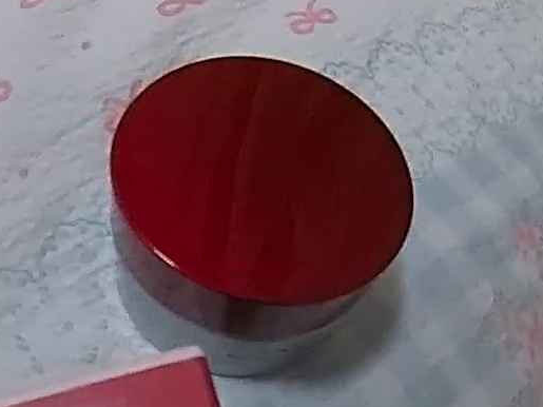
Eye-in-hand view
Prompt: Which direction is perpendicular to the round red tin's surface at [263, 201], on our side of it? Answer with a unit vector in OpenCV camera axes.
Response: [0.19, -0.48, -0.86]

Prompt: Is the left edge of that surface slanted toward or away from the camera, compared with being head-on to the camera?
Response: toward the camera

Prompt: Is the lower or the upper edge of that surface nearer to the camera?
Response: the lower edge

